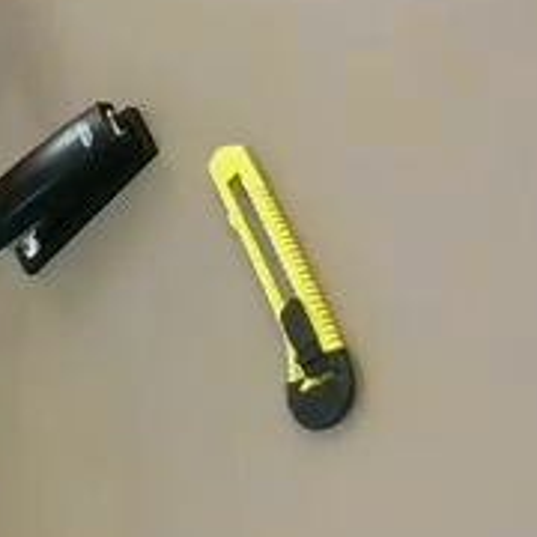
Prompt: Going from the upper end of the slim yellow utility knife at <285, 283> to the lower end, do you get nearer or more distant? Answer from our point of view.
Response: nearer

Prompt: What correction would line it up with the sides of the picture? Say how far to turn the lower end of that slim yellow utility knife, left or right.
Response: turn it 23° left

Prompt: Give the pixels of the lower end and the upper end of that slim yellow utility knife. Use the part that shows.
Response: <341, 422> and <224, 146>

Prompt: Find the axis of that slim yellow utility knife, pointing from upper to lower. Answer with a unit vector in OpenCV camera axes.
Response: (0.36, 0.82, -0.44)

